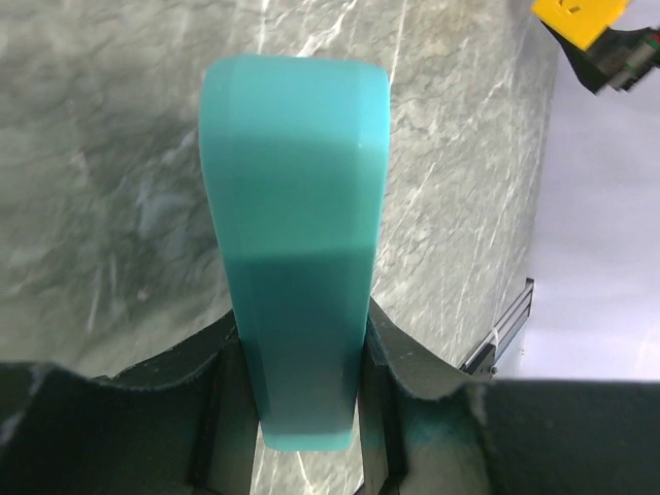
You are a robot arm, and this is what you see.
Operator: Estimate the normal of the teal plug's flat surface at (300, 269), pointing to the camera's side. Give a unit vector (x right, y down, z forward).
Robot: x=0.05, y=0.64, z=-0.77
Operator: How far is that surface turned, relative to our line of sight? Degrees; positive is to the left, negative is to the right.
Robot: 0
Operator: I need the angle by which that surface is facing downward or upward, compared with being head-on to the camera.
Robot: Down by 43°
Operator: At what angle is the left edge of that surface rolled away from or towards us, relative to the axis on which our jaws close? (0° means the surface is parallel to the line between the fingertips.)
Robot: Towards by 4°
